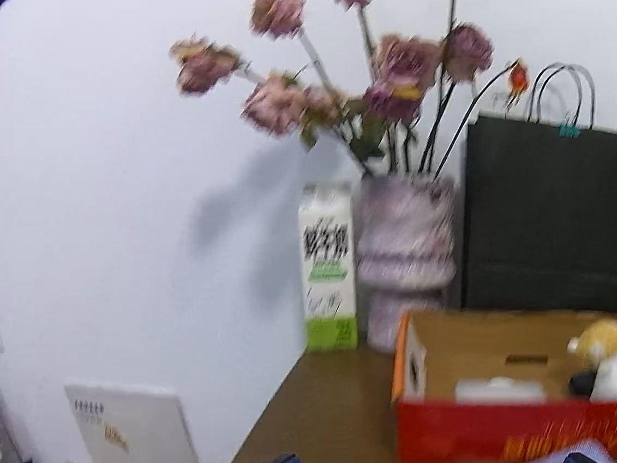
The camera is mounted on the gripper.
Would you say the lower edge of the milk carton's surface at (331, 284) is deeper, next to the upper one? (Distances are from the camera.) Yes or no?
Yes.
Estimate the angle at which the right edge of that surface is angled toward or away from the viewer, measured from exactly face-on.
Toward the viewer by 3 degrees.
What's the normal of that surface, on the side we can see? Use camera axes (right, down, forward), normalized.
(-0.10, 0.10, -0.99)
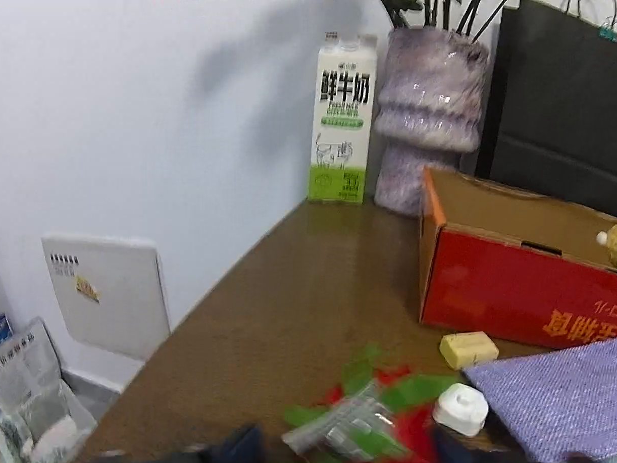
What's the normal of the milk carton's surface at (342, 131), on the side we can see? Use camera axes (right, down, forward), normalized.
(-0.08, 0.34, -0.94)
